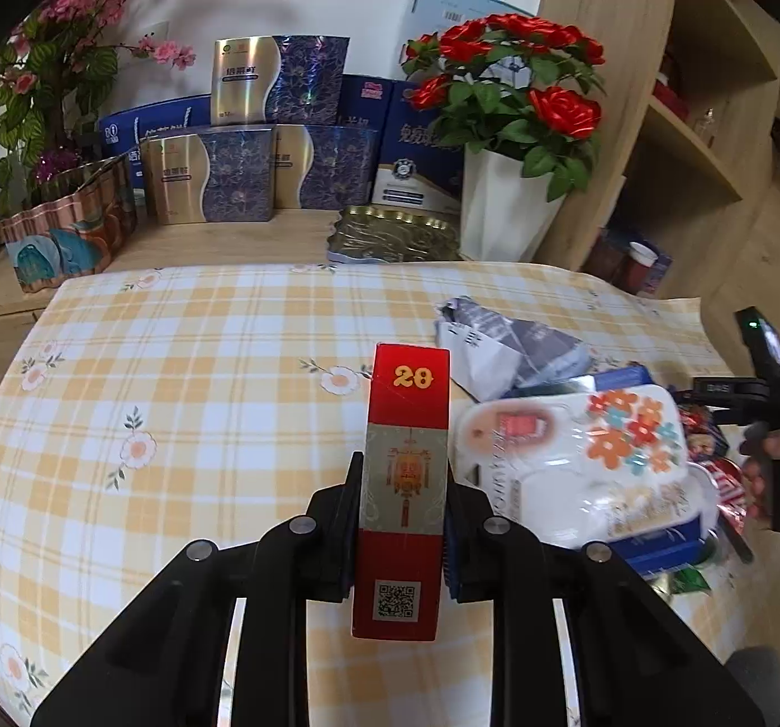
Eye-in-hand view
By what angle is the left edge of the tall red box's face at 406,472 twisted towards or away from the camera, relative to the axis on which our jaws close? 0 degrees
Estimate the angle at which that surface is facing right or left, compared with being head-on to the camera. 2 degrees right
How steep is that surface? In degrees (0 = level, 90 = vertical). 26 degrees
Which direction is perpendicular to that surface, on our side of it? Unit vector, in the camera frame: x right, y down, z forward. (0.00, -0.36, -0.93)
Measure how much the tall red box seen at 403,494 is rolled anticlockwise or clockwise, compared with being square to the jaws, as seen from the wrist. 5 degrees clockwise
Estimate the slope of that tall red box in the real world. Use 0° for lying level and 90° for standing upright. 25 degrees
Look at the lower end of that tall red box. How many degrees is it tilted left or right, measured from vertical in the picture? 4 degrees left
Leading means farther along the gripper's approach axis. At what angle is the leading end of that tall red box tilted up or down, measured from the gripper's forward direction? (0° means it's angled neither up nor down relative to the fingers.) 56 degrees up
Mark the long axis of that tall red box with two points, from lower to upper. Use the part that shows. 392,641 and 412,344
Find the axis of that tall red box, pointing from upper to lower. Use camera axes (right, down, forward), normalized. (-0.07, 0.94, -0.34)
